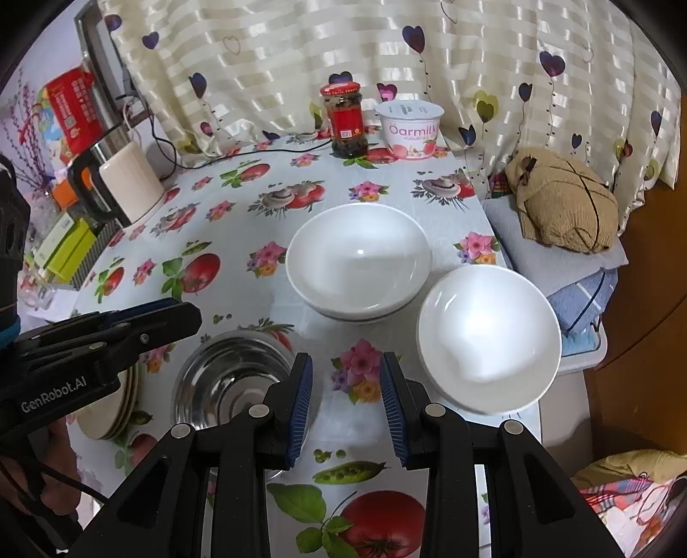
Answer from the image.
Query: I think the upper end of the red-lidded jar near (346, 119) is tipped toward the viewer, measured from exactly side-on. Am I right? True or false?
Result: True.
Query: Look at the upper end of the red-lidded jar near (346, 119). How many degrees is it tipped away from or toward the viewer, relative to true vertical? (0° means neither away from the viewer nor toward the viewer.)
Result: 1° toward.
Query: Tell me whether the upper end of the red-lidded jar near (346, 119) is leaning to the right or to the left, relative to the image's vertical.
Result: Left.
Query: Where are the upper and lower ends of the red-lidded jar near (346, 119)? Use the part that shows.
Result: (339, 82) and (352, 157)
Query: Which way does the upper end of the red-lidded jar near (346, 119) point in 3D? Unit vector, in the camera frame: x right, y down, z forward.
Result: x=-0.15, y=-0.58, z=-0.80
